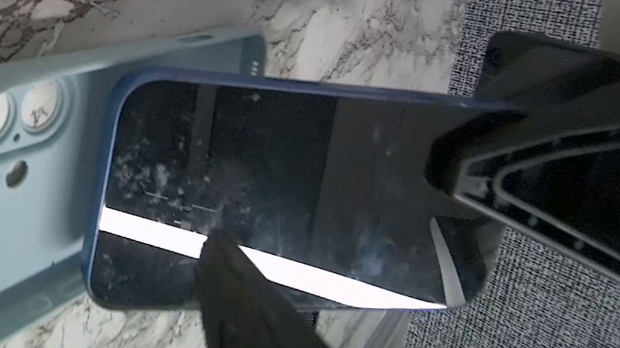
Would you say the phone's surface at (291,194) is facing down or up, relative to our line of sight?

down

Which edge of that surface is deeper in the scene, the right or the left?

right

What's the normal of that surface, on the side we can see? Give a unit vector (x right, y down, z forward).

[0.55, 0.43, -0.72]

